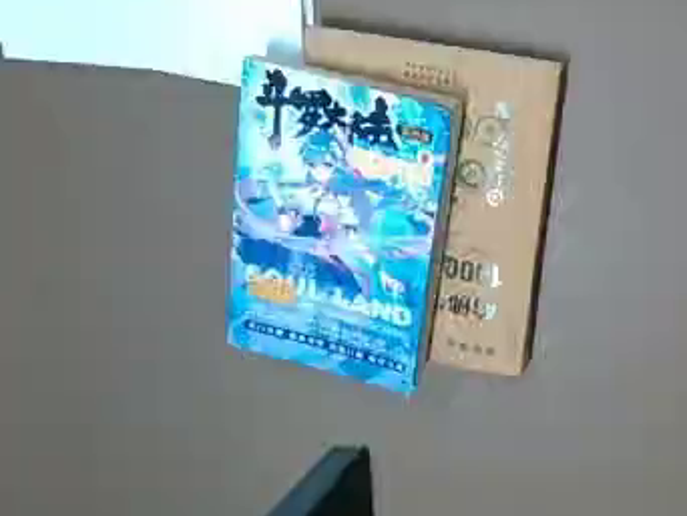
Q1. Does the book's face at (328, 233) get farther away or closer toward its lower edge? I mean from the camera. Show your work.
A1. Normal (right, down, forward): [-0.47, 0.33, -0.82]
Result: farther away

